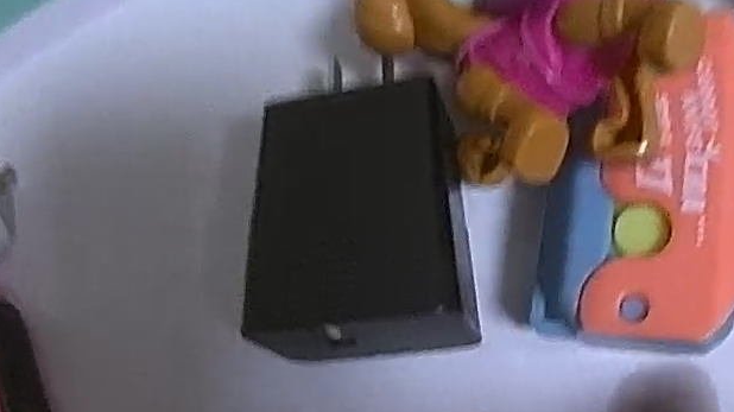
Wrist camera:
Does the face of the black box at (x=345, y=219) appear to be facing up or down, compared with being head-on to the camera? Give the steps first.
Normal (right, down, forward): (-0.31, -0.39, -0.87)
Result: up
